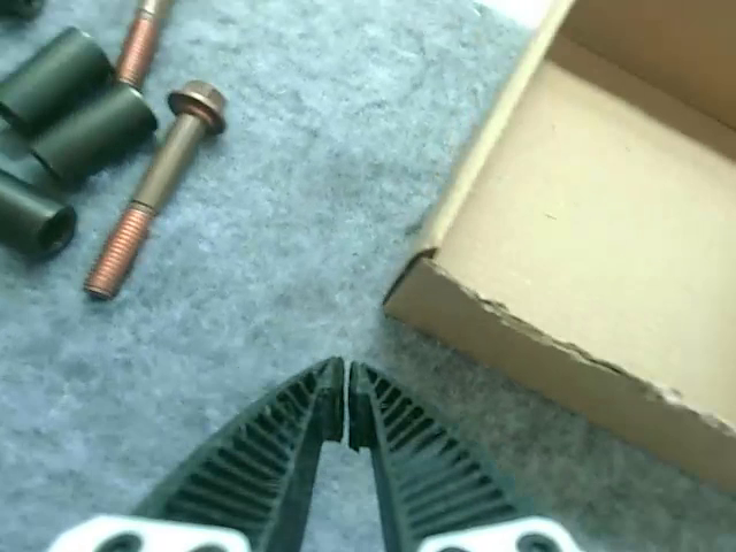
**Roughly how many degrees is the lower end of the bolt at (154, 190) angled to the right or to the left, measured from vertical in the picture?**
Left by 29 degrees.

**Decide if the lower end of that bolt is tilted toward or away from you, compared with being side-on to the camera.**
Toward.

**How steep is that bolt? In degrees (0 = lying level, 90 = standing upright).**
3 degrees.

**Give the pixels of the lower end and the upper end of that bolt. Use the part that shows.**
(93, 297) and (212, 86)

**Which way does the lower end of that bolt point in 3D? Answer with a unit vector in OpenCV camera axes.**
x=-0.34, y=0.89, z=-0.31

